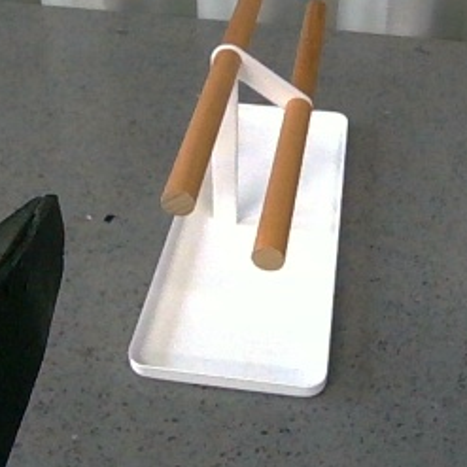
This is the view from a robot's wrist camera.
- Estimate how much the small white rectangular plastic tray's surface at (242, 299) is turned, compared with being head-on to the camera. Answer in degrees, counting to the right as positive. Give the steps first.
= Normal (right, down, forward): (0.00, -0.72, -0.70)
Result: 0
